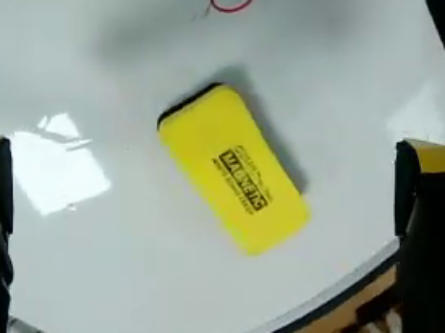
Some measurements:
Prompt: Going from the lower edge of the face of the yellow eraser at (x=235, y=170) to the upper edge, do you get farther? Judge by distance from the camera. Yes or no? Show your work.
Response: Normal (right, down, forward): x=0.22, y=0.32, z=-0.92
Result: No.

